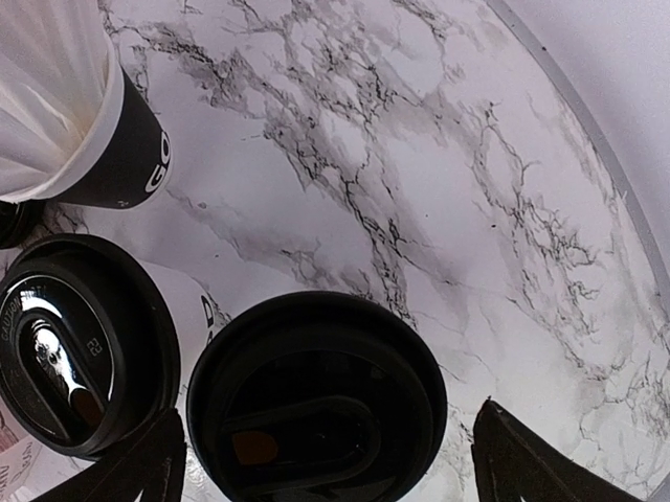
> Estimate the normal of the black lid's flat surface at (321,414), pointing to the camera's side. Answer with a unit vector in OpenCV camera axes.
(0.02, -0.03, -1.00)
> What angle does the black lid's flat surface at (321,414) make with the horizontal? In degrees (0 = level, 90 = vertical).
3°.
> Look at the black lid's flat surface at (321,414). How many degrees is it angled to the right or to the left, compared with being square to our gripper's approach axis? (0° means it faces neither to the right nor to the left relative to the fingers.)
0°.
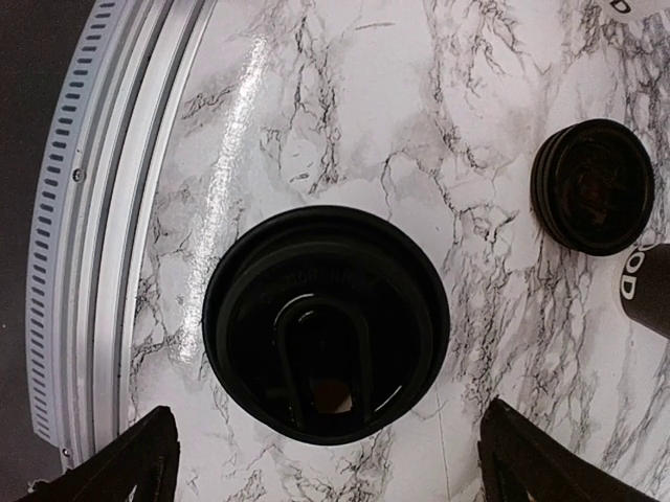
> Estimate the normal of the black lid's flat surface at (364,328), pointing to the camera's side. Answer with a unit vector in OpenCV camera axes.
(-0.02, 0.13, -0.99)
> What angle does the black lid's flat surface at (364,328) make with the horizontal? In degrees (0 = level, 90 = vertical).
2°.
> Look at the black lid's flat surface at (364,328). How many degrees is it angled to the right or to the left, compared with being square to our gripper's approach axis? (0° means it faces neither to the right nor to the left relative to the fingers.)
2° left.
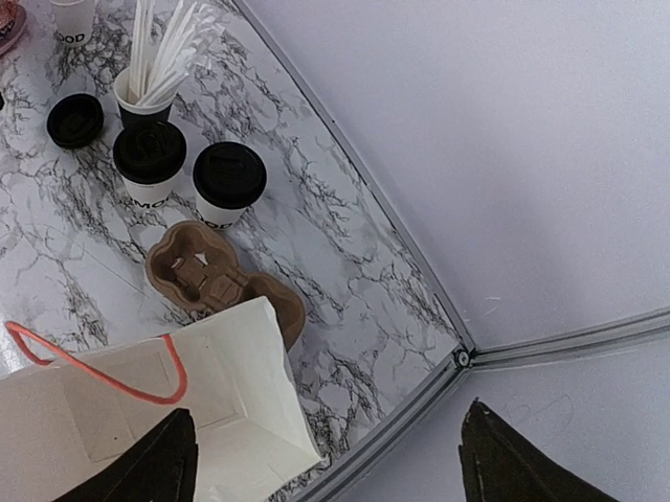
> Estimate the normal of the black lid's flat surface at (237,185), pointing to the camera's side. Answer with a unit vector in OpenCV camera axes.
(0.44, -0.31, -0.84)
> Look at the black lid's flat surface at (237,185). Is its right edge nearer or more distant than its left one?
More distant.
